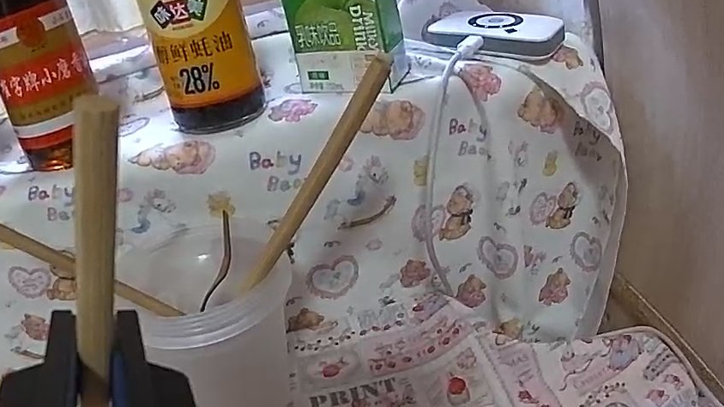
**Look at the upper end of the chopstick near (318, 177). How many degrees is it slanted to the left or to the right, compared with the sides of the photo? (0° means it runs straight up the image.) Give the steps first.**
Ends: upper (385, 53); lower (242, 297)
Result: right by 30 deg

